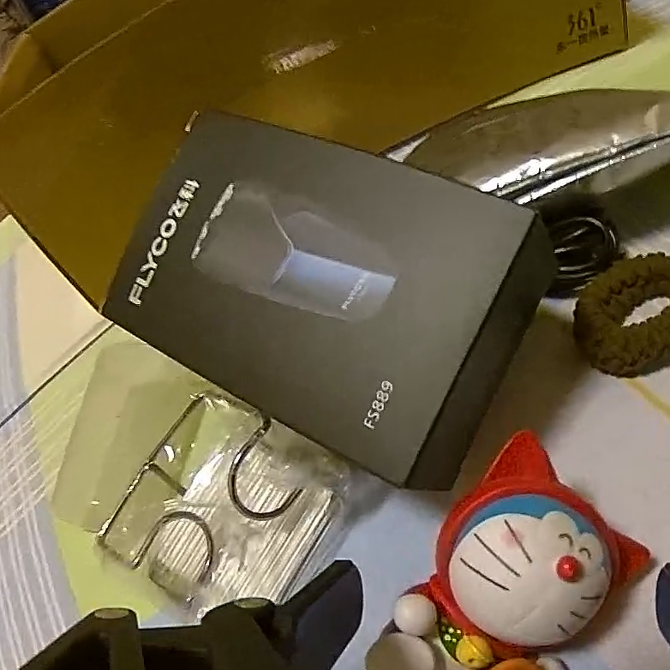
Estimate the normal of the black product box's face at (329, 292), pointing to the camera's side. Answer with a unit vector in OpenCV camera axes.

x=-0.41, y=-0.22, z=-0.88

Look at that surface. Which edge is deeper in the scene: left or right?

Left

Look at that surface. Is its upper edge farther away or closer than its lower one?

Farther away

